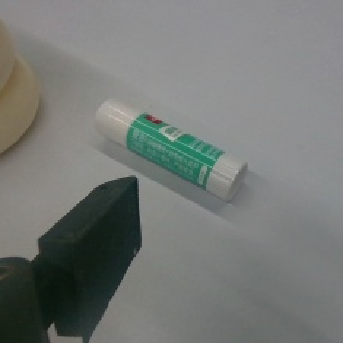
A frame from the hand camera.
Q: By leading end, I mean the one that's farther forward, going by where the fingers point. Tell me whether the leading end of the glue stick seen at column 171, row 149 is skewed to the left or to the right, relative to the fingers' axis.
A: Left.
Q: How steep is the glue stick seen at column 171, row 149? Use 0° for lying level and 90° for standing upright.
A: 0 degrees.
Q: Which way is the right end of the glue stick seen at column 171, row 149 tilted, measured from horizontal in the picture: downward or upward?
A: Down.
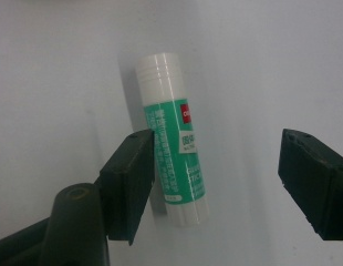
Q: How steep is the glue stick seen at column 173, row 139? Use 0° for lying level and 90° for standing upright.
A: 5 degrees.
